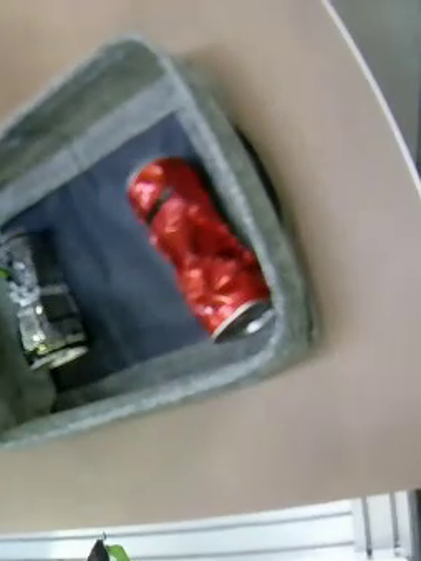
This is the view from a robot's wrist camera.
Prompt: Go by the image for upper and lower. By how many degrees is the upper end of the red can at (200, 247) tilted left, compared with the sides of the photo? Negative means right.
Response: 31

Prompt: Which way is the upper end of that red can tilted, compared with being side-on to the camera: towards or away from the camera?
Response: Away

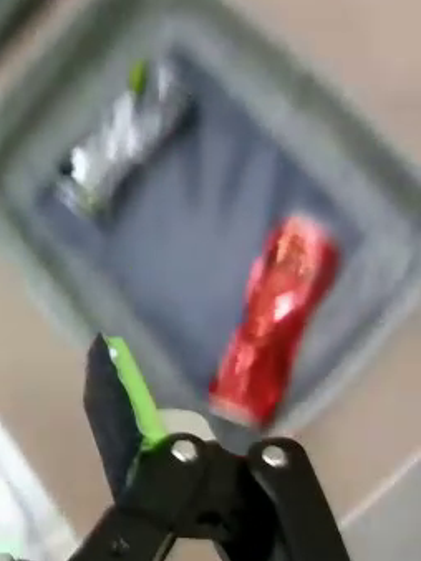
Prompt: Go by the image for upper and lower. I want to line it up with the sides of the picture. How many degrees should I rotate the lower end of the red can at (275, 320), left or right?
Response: Turn it 22 deg right

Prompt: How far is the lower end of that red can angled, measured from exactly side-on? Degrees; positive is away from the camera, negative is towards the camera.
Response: -7

